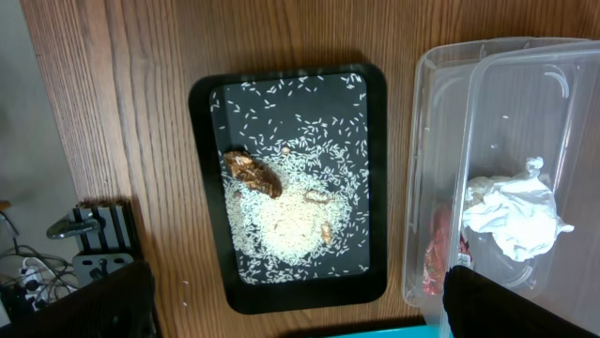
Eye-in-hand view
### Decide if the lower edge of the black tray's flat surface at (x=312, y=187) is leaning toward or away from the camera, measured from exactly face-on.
Away from the camera.

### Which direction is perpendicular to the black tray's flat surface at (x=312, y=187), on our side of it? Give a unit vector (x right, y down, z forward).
(0.04, 0.31, -0.95)

